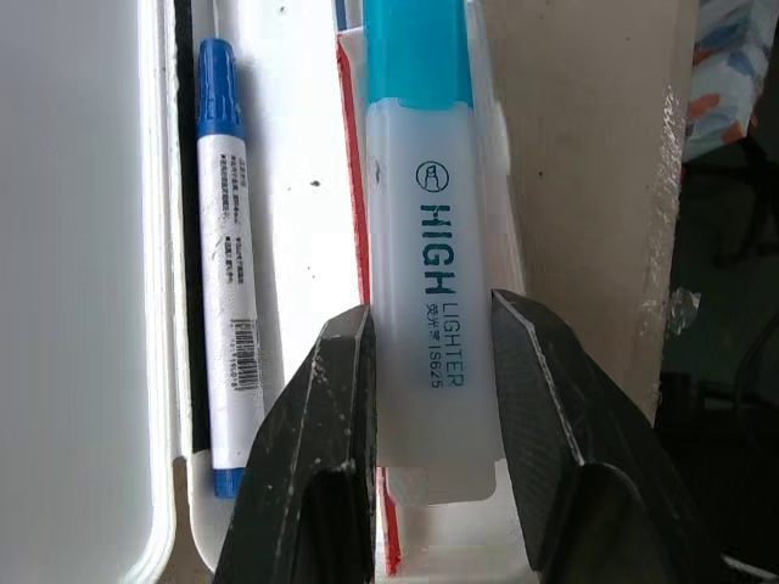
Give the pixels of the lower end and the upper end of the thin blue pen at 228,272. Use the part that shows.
241,497 and 216,37

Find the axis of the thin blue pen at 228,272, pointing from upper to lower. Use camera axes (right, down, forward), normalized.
[0.11, 0.98, -0.18]

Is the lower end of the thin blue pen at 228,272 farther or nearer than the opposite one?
Nearer

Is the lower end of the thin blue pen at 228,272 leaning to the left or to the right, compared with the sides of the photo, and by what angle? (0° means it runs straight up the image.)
3 degrees to the right

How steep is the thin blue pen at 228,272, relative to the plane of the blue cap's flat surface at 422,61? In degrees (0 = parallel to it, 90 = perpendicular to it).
2 degrees

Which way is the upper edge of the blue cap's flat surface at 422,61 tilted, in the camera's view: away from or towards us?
Away from us

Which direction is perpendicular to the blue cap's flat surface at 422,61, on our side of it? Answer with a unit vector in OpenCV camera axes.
[0.04, -0.23, -0.97]

